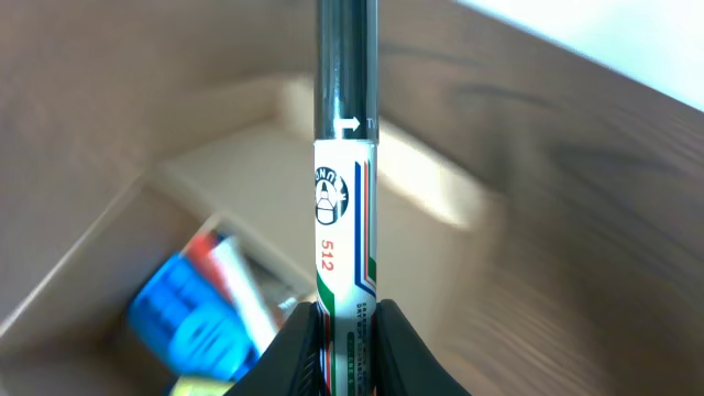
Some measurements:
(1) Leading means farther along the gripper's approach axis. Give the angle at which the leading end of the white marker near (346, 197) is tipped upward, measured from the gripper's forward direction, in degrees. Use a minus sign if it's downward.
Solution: 68
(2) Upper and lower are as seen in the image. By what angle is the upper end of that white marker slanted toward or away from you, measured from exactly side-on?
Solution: Toward by 4 deg.
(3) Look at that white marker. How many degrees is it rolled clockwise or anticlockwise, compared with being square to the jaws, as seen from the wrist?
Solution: 0 deg.
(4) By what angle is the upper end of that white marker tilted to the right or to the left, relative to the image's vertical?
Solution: 0 deg.
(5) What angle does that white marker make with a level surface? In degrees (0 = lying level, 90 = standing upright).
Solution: 19 deg.
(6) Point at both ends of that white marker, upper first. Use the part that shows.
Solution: (346, 0) and (346, 395)
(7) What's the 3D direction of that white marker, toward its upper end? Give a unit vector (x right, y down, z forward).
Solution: x=0.00, y=-1.00, z=-0.05
